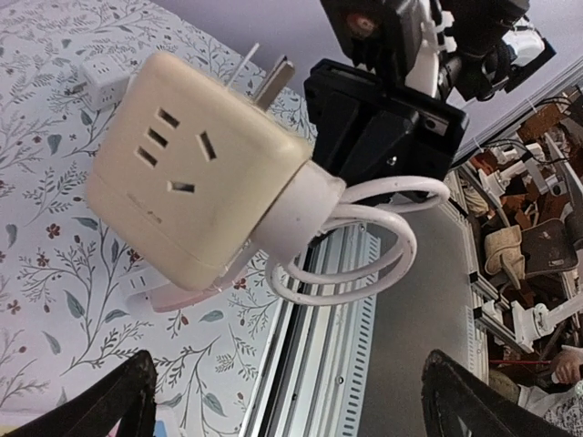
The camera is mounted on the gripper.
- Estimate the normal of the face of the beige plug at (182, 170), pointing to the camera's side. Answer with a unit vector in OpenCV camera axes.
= (-0.12, 0.24, -0.96)
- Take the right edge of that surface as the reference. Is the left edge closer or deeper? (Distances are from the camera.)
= deeper
